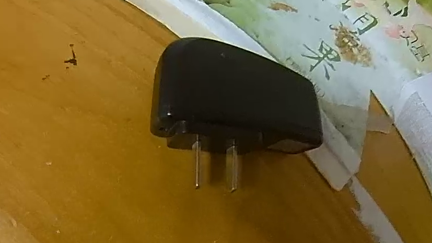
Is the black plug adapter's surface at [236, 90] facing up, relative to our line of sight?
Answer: Yes
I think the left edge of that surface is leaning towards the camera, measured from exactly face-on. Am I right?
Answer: Yes
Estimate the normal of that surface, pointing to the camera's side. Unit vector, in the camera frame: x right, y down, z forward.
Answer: [0.41, -0.34, -0.85]
